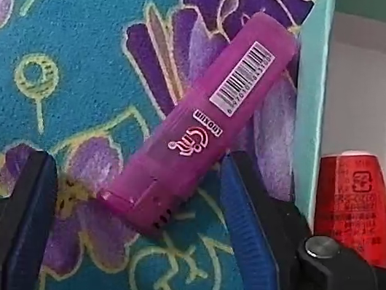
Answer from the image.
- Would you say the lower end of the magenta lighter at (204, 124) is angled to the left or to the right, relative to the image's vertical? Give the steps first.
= Ends: lower (123, 220); upper (281, 24)
Result: Left.
